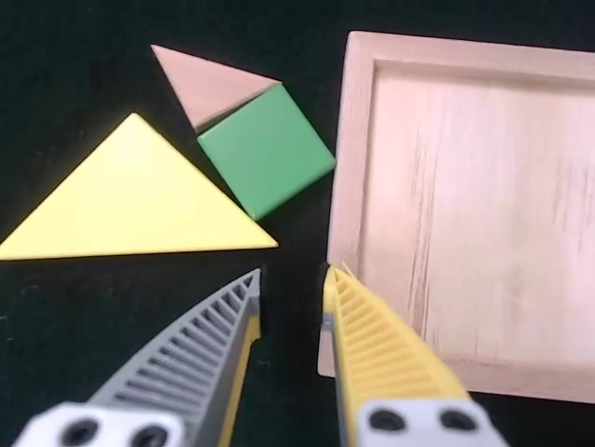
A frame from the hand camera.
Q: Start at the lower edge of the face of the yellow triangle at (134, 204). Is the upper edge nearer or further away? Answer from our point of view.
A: Further away.
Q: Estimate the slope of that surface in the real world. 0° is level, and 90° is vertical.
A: 1 deg.
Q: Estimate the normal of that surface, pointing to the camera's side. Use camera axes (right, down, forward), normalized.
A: x=-0.01, y=-0.14, z=-0.99
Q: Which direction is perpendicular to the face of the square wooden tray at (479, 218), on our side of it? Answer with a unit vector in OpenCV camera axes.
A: x=0.00, y=-0.14, z=-0.99
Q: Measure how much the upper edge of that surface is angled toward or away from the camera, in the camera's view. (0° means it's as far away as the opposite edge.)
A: Away by 10 deg.
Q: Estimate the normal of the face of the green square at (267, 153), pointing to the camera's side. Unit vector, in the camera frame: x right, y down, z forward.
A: x=0.00, y=-0.14, z=-0.99
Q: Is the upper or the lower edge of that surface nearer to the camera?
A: Lower.
